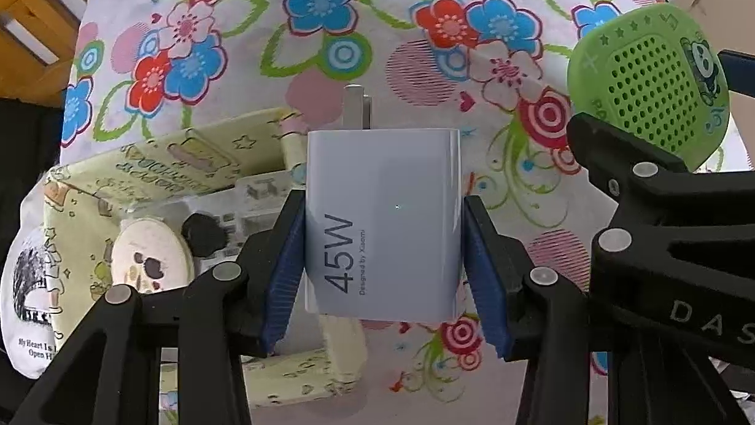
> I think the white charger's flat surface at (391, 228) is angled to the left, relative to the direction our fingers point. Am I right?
yes
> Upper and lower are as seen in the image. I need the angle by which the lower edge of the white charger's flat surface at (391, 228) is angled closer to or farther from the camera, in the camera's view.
farther from the camera by 3 deg
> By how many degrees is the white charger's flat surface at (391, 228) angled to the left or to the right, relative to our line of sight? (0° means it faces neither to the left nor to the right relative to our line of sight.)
to the left by 8 deg
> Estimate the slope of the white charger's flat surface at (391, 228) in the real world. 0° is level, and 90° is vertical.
12 deg
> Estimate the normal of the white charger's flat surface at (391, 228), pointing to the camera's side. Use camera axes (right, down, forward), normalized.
x=-0.18, y=0.01, z=-0.98
